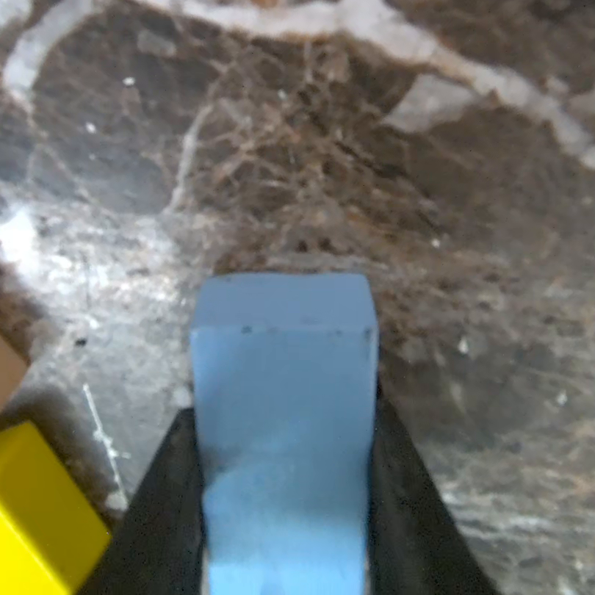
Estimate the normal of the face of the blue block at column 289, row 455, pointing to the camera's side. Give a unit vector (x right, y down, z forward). x=0.02, y=0.54, z=-0.84
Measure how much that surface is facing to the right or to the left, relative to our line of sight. 0 degrees
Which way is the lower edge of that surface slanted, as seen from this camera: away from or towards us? away
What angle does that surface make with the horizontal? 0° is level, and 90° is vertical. 2 degrees
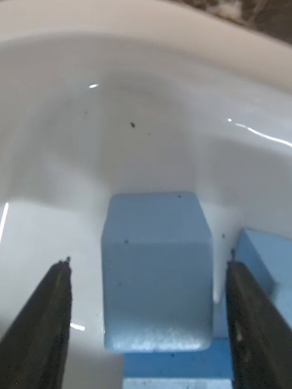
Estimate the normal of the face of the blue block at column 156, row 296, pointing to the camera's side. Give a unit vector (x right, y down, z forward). x=0.01, y=0.34, z=-0.94
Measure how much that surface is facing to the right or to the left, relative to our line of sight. right by 3 degrees
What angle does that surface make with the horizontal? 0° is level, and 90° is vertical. 1 degree
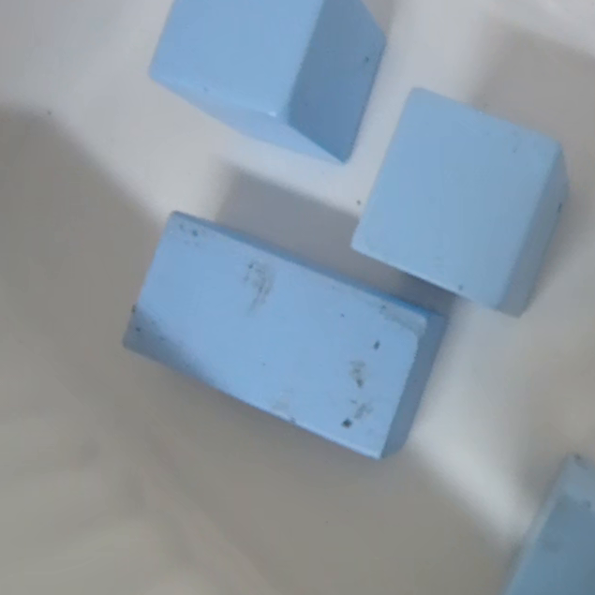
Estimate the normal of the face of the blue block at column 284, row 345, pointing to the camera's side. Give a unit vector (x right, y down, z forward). x=-0.44, y=-0.04, z=-0.90
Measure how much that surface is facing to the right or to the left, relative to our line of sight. left by 27 degrees
